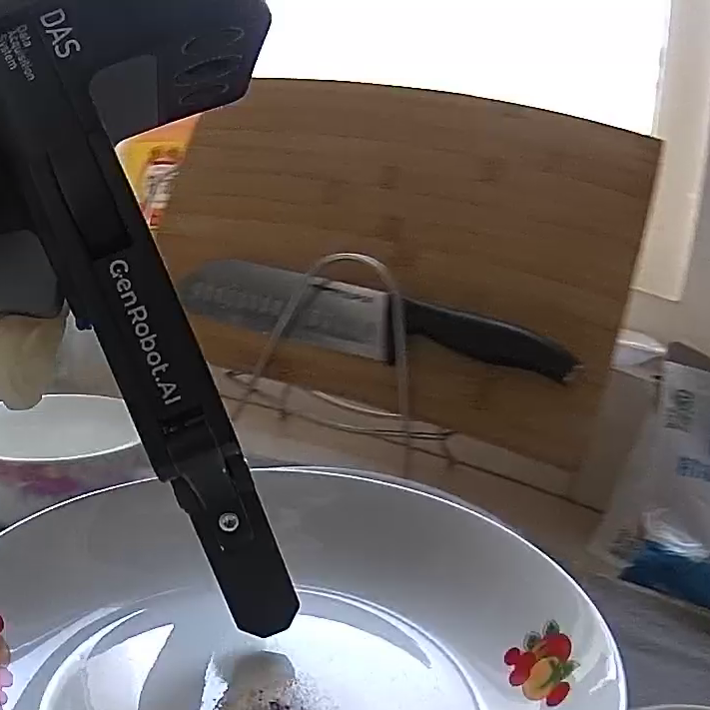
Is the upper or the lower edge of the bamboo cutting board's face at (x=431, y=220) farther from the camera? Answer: Upper
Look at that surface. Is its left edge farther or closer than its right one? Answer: Farther
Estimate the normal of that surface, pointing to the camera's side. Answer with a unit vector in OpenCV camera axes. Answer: [-0.31, -0.27, -0.91]
